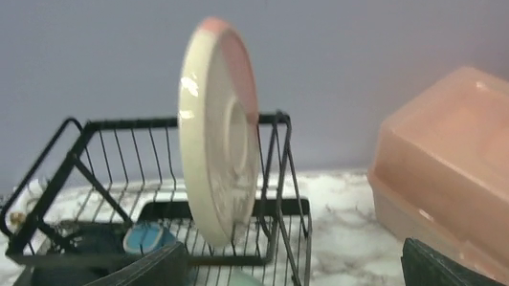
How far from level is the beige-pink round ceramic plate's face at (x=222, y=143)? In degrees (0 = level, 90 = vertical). 87°.
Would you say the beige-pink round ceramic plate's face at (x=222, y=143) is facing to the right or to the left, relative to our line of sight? Right.
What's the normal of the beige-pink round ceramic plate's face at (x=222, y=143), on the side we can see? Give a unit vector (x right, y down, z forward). [0.95, -0.05, -0.31]
